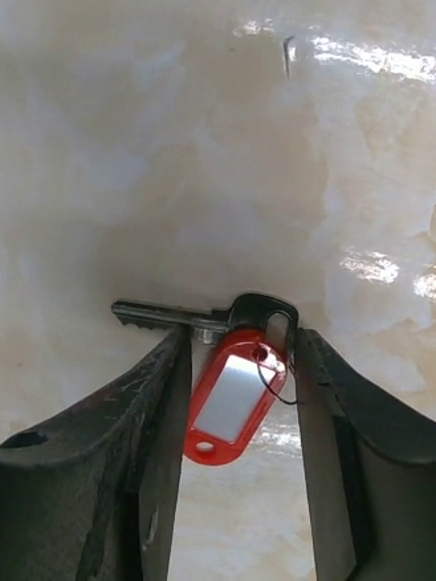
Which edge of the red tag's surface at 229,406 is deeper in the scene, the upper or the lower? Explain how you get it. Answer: Normal (right, down, forward): x=-0.05, y=0.41, z=-0.91
Result: Lower
